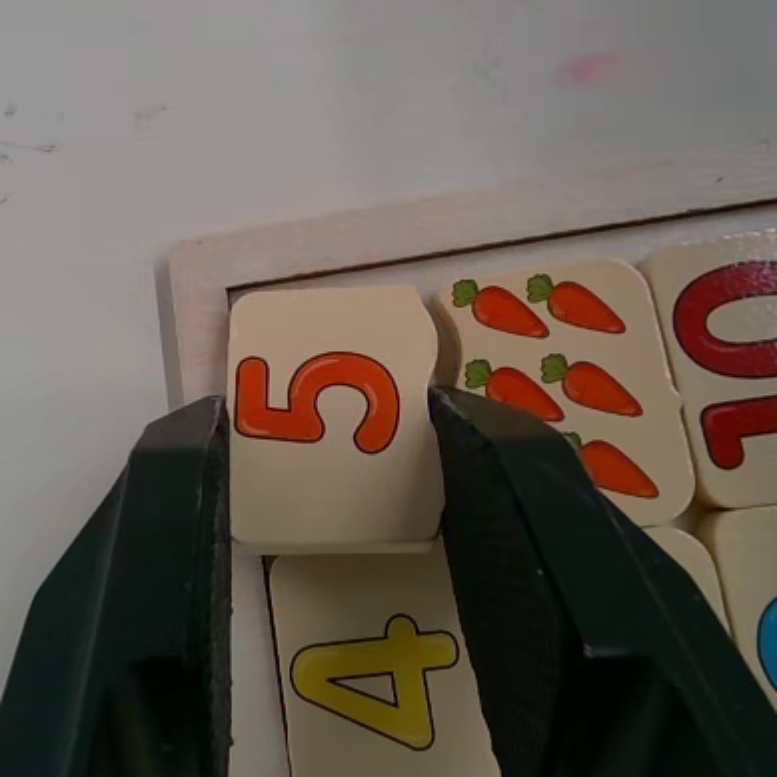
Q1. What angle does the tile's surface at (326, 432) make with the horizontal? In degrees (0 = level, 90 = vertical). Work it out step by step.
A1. Normal (right, down, forward): x=0.01, y=-0.30, z=-0.95
Up: x=0.04, y=-0.17, z=-0.98
Result: 8 degrees.

